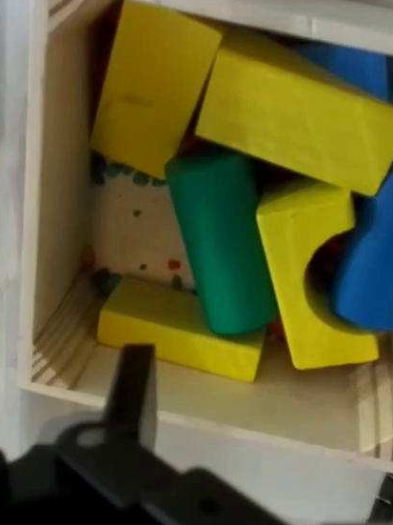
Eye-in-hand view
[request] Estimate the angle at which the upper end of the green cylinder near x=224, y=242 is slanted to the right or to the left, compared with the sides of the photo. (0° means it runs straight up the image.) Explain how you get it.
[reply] Ends: upper x=207, y=147; lower x=241, y=336
Result: 10 deg left
